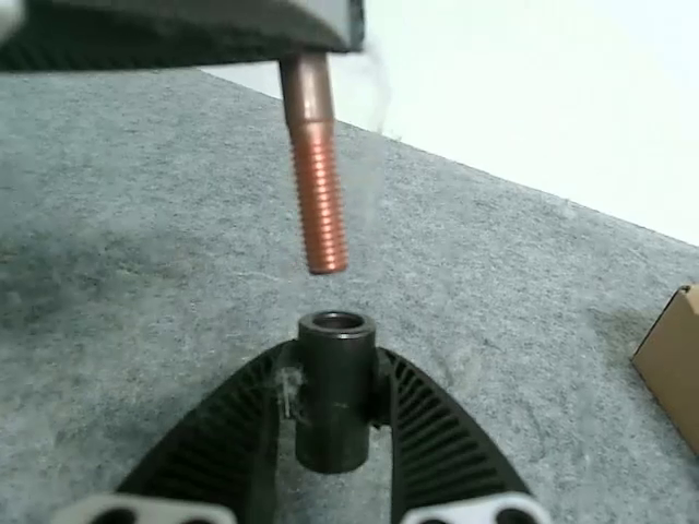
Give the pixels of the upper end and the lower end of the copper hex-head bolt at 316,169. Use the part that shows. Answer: 304,55 and 326,273
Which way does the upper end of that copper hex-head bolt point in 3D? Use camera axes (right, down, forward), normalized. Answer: [-0.09, -0.97, -0.20]
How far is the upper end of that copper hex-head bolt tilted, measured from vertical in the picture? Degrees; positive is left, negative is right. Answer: 6
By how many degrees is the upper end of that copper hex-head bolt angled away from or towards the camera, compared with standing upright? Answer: away from the camera by 25°
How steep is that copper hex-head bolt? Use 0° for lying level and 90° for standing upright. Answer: 62°
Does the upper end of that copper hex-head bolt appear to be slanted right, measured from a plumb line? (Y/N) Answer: N
